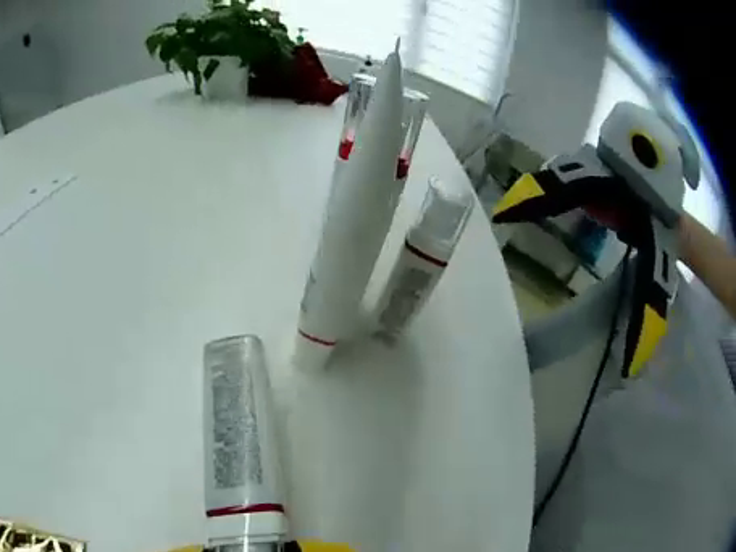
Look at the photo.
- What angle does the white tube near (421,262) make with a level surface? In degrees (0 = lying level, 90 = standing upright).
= 86°
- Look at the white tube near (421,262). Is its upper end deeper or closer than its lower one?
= closer
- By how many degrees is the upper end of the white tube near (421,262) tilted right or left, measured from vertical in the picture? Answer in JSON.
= {"direction": "right", "degrees": 27}
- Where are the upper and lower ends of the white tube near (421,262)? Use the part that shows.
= (457,184) and (378,338)
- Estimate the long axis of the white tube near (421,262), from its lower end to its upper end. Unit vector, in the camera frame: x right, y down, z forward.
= x=0.36, y=-0.77, z=-0.53
